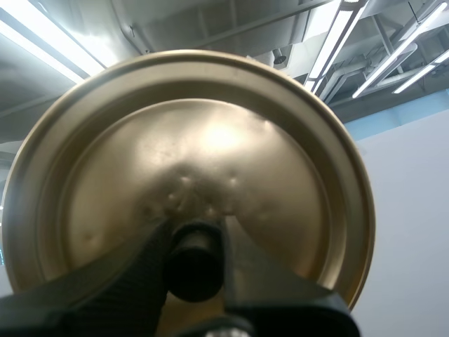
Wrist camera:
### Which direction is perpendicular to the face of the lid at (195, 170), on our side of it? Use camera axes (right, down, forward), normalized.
[0.01, 0.07, -1.00]

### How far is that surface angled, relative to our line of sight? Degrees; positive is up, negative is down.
-5

